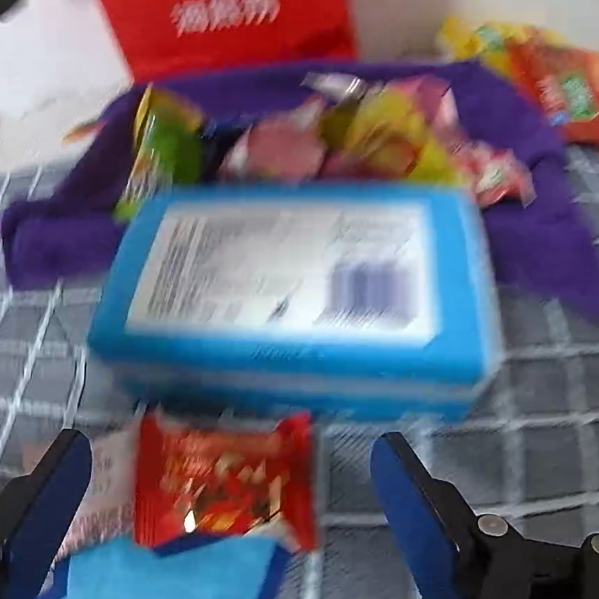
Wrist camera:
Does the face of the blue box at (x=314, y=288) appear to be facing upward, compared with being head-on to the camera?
yes
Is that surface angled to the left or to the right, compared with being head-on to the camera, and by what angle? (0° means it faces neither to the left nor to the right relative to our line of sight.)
left by 5 degrees
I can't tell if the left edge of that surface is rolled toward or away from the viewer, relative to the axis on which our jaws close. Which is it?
away
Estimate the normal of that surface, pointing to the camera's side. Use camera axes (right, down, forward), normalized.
x=-0.10, y=-0.55, z=-0.83
